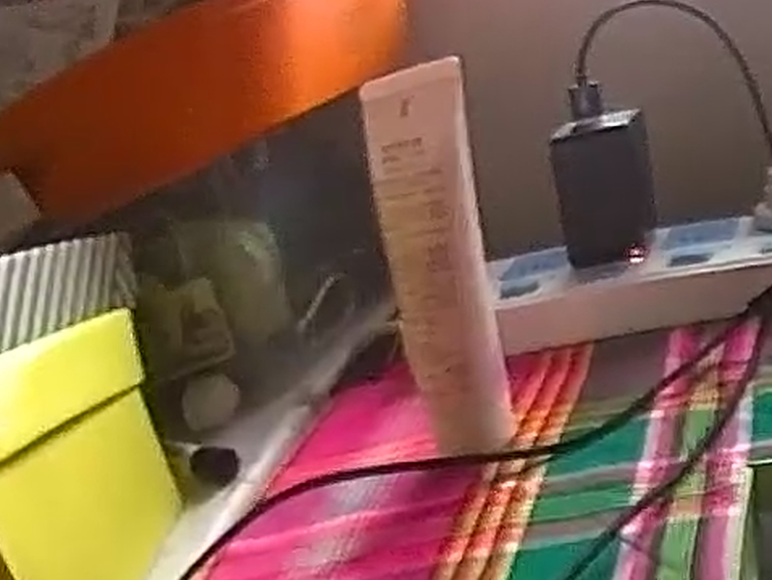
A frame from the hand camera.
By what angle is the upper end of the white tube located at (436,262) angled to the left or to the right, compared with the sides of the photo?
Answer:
10° left
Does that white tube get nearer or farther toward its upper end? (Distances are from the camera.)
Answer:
nearer
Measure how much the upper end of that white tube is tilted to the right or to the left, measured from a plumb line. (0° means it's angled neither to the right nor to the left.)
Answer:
2° right
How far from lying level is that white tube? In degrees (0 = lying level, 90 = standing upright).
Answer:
84°
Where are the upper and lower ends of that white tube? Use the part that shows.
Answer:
(410,67) and (478,455)
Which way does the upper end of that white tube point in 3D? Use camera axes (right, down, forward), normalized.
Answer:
(-0.27, -0.95, -0.17)
